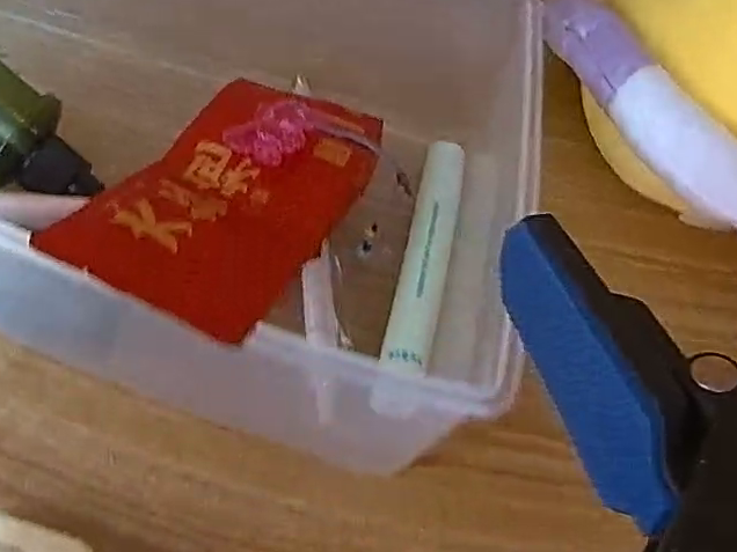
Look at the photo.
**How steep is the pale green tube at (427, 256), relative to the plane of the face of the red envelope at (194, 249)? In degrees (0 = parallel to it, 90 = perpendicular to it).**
24 degrees

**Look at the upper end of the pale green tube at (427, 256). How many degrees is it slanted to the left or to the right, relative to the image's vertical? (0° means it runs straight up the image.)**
Right by 12 degrees

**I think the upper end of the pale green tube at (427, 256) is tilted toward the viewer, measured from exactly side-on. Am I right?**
No

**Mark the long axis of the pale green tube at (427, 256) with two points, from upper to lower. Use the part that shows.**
(449, 142) and (402, 368)

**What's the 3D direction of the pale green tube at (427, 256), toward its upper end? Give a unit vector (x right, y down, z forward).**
[0.21, -0.81, 0.54]

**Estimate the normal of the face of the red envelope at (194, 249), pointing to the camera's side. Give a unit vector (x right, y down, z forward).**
[0.29, -0.79, -0.54]

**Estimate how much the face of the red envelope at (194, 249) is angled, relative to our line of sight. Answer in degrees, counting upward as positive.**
55

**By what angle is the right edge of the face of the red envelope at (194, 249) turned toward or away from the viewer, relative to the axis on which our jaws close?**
Away by 12 degrees

